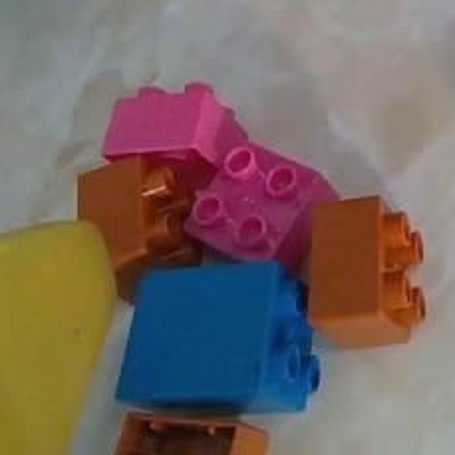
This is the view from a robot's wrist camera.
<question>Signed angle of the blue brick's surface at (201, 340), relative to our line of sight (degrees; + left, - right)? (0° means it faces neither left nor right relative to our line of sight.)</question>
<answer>28</answer>
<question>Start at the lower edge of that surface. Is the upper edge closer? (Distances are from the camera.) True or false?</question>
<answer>False</answer>
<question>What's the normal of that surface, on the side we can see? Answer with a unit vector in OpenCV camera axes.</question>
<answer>x=-0.43, y=-0.34, z=-0.83</answer>
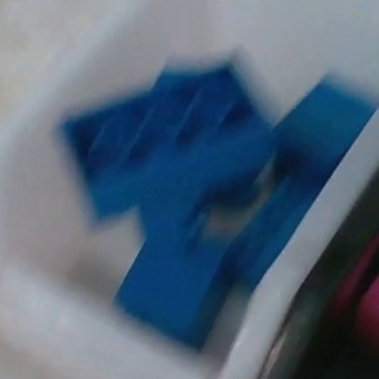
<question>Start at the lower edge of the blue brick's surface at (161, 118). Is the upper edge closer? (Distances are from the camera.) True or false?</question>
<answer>False</answer>
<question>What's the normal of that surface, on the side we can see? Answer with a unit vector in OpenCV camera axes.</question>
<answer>x=-0.06, y=-0.58, z=-0.82</answer>
